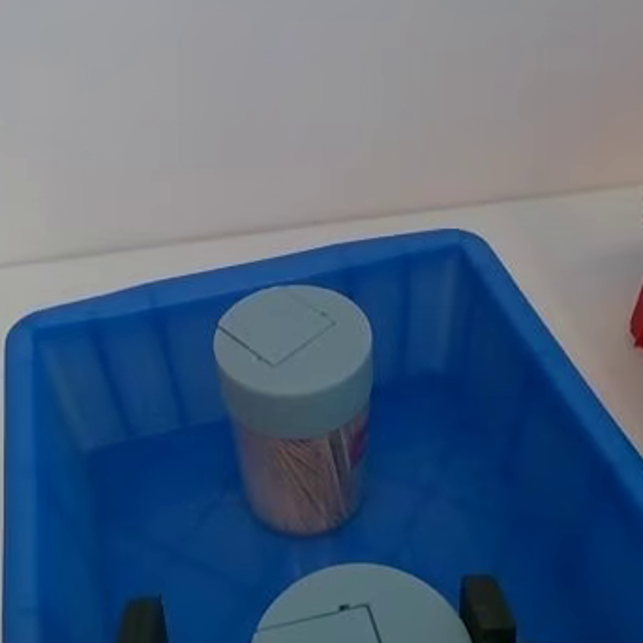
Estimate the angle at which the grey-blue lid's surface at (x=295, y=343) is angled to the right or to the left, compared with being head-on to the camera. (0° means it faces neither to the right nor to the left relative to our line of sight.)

To the right by 1 degree

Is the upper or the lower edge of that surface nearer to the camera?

The lower edge

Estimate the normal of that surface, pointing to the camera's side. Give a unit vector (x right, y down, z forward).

x=0.03, y=-0.75, z=-0.66

